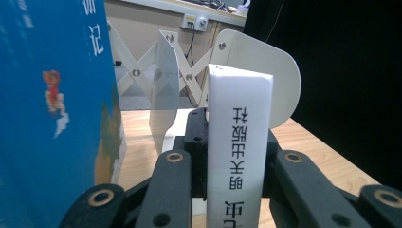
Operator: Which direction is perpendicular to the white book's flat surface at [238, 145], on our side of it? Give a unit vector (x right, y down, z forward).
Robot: (-0.01, 0.25, -0.97)
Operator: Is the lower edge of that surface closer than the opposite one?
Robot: No
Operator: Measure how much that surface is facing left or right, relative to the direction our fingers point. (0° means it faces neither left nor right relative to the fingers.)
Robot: 0 degrees
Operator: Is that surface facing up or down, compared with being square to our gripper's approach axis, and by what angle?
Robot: 4 degrees up
